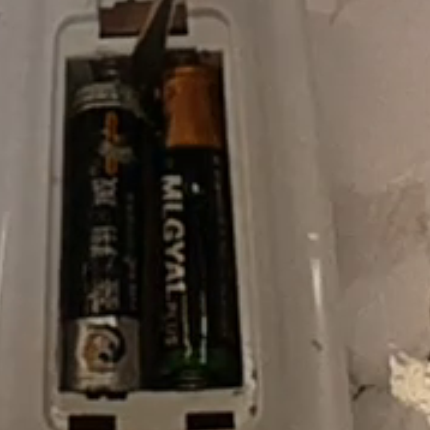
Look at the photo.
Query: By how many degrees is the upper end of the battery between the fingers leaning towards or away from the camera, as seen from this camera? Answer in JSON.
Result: {"direction": "away", "degrees": 23}
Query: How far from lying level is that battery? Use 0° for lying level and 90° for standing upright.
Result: 1 degree
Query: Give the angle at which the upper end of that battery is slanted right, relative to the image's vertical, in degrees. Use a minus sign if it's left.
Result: -2
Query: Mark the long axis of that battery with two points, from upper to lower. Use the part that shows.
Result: (188, 58) and (203, 389)
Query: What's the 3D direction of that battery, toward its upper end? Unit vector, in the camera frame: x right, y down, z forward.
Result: x=-0.05, y=-0.92, z=0.39
